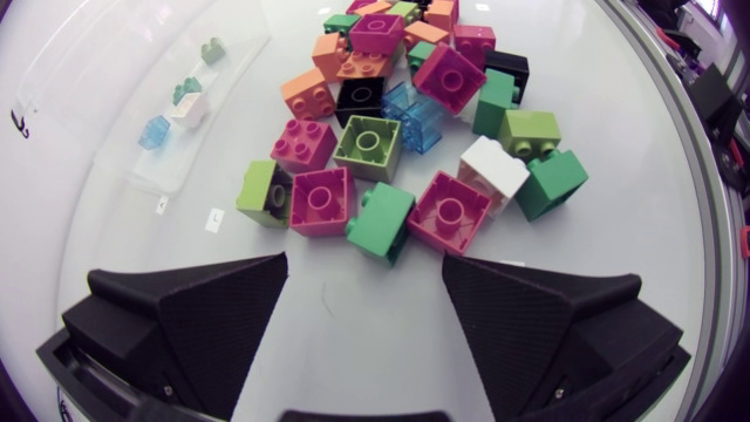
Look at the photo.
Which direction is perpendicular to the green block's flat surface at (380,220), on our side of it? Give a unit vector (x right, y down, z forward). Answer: (-0.17, -0.36, -0.92)
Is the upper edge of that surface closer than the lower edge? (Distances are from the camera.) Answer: nope
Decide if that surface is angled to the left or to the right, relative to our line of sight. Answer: left
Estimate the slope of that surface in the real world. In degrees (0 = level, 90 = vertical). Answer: 1 deg
